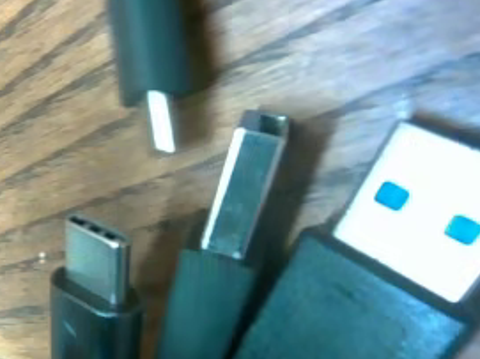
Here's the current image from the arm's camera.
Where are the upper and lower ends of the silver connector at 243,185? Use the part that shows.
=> 267,112 and 221,254
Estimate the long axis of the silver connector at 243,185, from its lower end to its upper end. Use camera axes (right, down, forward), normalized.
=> [0.27, -0.96, -0.10]
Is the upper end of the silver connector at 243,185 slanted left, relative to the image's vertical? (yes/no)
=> No.
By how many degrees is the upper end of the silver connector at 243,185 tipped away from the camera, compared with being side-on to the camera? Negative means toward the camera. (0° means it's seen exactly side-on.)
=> -6
